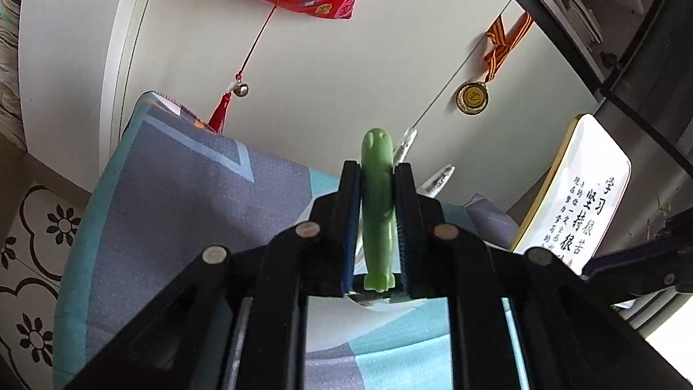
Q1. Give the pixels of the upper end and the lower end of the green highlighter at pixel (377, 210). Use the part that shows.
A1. (377, 128) and (378, 292)

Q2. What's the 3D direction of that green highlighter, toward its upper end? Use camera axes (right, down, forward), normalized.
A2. x=0.01, y=-1.00, z=0.00

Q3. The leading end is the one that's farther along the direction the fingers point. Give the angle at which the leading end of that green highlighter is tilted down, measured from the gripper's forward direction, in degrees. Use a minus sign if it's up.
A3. -56

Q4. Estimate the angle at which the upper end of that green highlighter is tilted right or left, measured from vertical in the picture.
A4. 0°

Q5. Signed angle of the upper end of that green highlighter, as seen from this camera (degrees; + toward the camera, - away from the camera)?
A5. 3

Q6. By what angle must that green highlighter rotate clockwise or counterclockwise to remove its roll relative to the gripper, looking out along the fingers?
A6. Turn it clockwise by 1°

